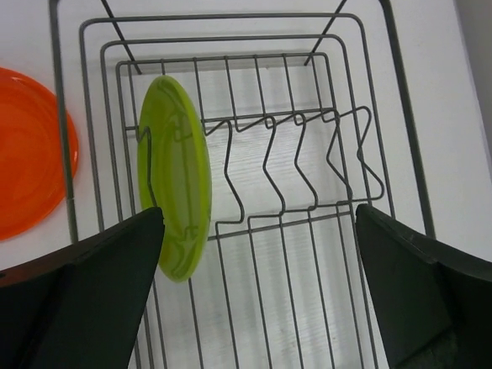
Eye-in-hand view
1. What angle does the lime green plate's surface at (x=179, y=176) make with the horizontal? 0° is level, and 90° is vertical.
68 degrees.
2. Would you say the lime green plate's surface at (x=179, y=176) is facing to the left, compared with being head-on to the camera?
Yes.
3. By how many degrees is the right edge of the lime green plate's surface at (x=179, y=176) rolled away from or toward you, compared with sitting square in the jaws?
53 degrees toward me.
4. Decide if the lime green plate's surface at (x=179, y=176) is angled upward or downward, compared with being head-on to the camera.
Downward.
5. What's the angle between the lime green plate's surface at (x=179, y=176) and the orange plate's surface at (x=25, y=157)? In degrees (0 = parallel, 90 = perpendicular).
67 degrees.
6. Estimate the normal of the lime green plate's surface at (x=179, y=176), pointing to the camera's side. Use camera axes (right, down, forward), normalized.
[-0.85, 0.09, -0.52]
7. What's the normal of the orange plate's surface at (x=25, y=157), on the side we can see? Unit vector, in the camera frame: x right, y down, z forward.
[0.14, -0.06, -0.99]
